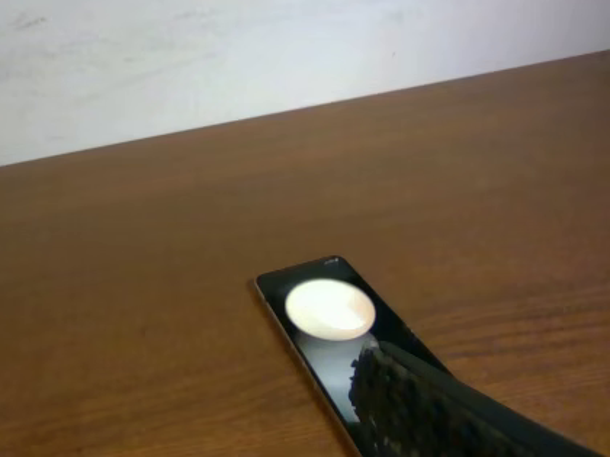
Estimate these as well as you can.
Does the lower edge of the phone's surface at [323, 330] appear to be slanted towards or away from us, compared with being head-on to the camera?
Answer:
Towards.
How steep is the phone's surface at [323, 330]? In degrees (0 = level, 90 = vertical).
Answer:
3°.
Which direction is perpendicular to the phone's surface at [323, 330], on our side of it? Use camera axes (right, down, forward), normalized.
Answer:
[-0.03, -0.80, -0.60]
